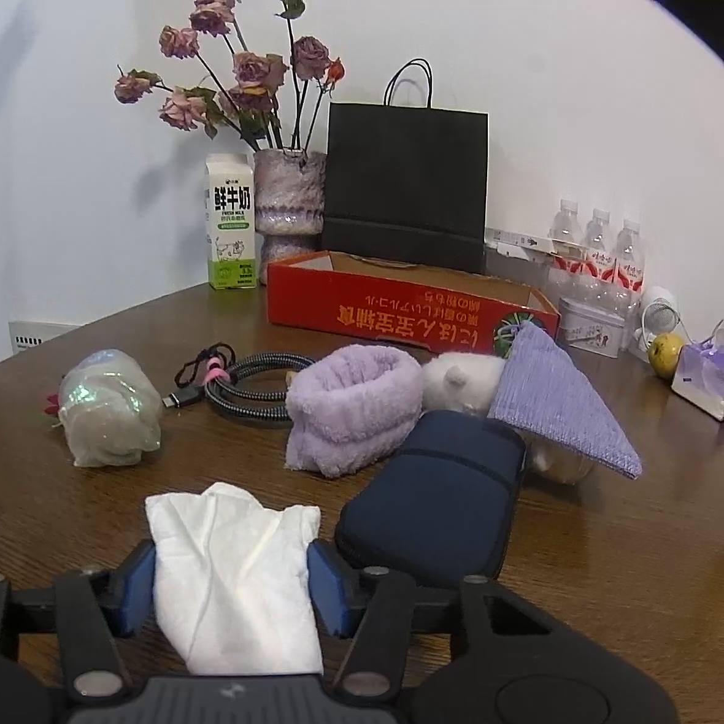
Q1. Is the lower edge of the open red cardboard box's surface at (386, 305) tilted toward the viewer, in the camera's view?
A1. No

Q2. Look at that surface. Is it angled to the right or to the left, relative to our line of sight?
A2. Left

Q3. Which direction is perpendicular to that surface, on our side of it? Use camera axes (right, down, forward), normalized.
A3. x=-0.24, y=0.34, z=-0.91

